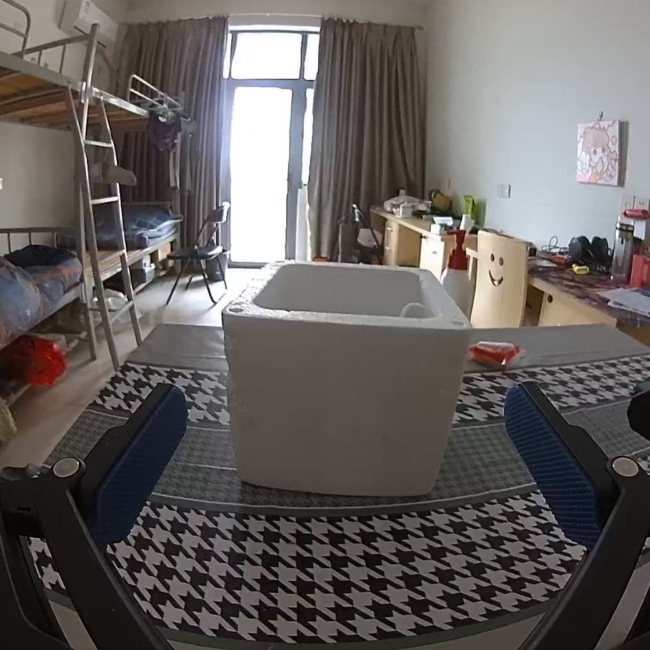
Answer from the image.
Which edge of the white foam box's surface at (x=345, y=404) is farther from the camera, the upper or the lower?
the lower edge
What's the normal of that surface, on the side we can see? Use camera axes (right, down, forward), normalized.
x=-0.06, y=0.37, z=-0.93
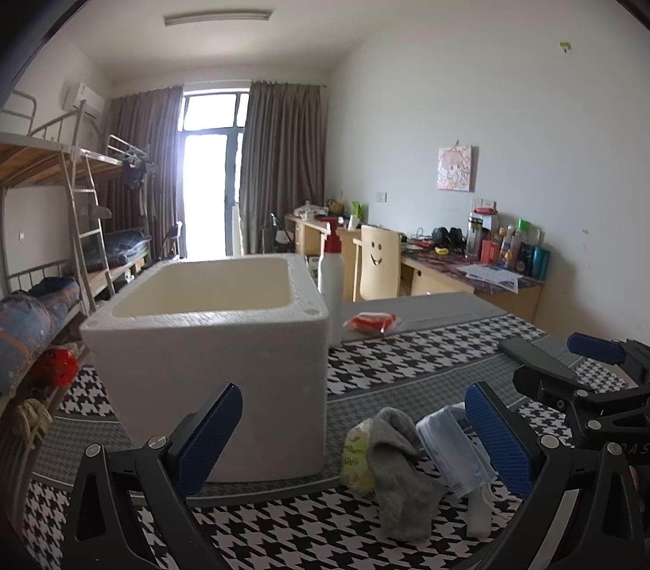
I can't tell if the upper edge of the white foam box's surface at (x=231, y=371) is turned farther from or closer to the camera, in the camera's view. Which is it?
closer to the camera
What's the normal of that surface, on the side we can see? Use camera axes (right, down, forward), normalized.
x=0.19, y=0.32, z=-0.93
